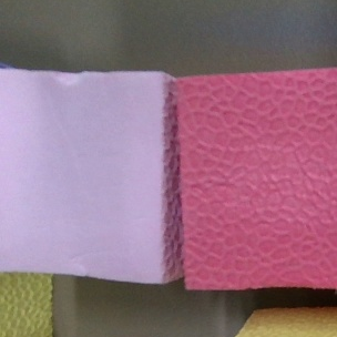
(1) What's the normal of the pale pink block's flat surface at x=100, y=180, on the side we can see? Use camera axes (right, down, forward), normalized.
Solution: [-0.45, -0.05, -0.89]
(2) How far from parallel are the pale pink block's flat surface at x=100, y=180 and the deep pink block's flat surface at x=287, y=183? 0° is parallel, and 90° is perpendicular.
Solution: 3°
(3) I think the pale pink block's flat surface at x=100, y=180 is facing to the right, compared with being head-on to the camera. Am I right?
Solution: no
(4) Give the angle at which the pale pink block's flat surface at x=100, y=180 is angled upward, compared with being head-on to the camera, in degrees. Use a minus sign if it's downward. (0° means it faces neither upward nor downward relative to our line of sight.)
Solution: 1
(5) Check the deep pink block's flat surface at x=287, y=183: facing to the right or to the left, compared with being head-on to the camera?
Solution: to the left
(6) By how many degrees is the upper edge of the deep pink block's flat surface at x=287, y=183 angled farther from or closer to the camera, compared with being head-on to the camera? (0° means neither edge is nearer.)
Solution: farther from the camera by 4°
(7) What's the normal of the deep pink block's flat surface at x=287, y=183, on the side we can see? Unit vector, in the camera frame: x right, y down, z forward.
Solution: [-0.49, -0.08, -0.87]
